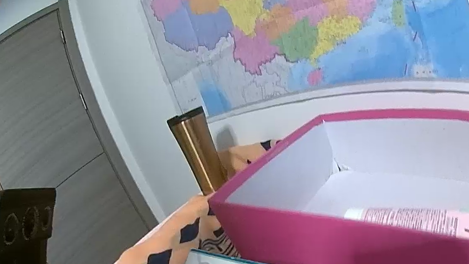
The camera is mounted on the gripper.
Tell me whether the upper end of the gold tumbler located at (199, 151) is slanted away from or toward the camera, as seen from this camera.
Toward the camera.
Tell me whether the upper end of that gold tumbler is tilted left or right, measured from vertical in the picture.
Left.
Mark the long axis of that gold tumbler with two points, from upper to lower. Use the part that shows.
(184, 112) and (216, 190)
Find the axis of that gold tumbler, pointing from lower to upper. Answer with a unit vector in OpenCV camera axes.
x=-0.33, y=-0.92, z=-0.20
